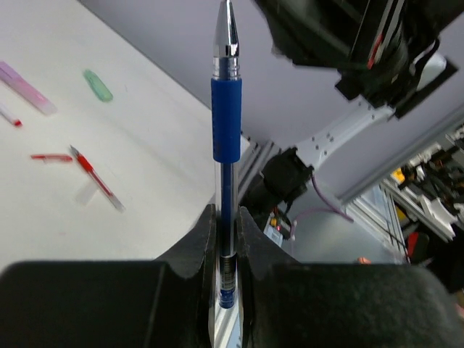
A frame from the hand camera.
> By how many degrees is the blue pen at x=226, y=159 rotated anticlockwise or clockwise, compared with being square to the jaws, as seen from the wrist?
anticlockwise by 1 degree
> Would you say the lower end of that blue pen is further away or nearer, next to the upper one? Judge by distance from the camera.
further away
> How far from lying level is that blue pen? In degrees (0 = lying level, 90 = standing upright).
55 degrees
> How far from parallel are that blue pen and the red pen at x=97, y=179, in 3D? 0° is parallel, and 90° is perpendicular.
53 degrees
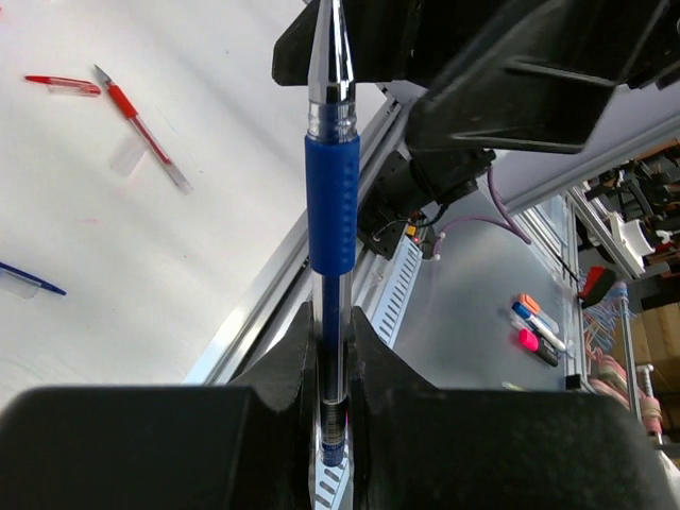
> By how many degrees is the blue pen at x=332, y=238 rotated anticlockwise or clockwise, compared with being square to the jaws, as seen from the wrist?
0 degrees
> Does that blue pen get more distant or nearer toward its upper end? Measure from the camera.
nearer
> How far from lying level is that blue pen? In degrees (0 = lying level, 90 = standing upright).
45 degrees
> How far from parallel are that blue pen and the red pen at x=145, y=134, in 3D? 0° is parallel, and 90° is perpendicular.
43 degrees
